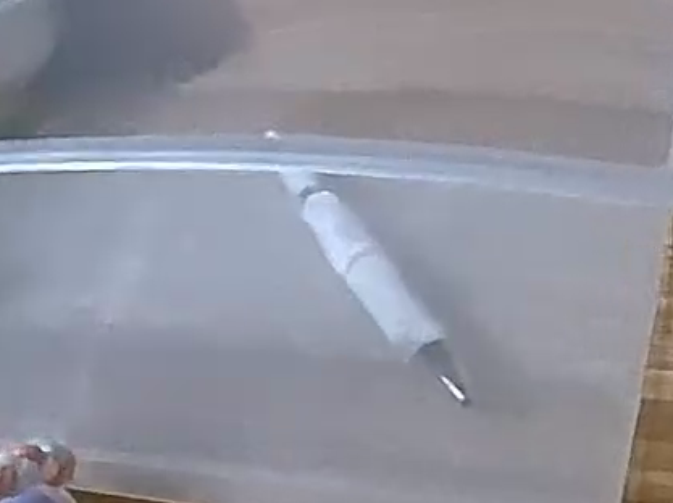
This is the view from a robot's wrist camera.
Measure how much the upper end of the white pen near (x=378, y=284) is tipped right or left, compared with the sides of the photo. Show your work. Ends: upper (x=287, y=168); lower (x=468, y=402)
Result: 38° left
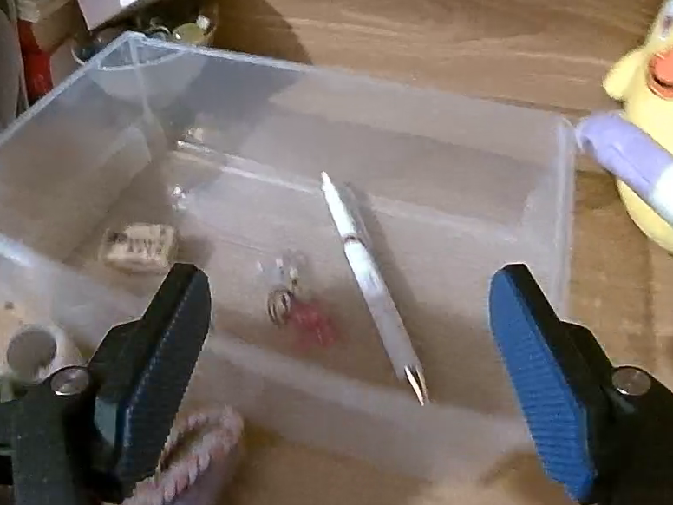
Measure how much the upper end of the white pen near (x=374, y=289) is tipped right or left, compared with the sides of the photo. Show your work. Ends: upper (x=326, y=171); lower (x=423, y=405)
Result: 22° left
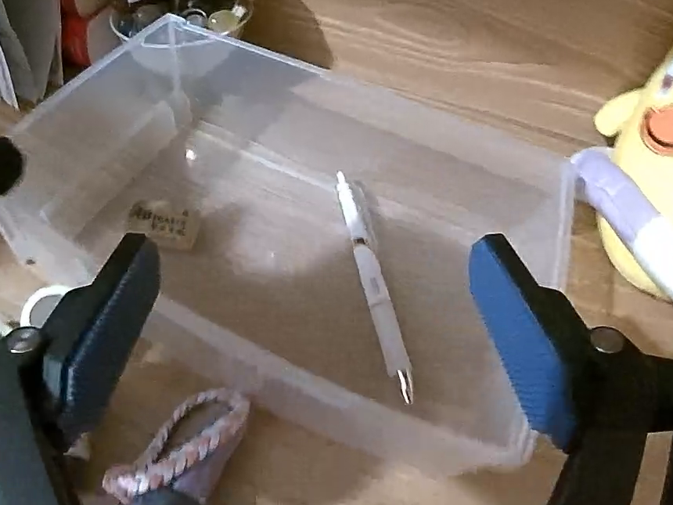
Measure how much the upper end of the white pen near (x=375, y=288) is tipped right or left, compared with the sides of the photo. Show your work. Ends: upper (x=341, y=171); lower (x=409, y=404)
Result: 16° left
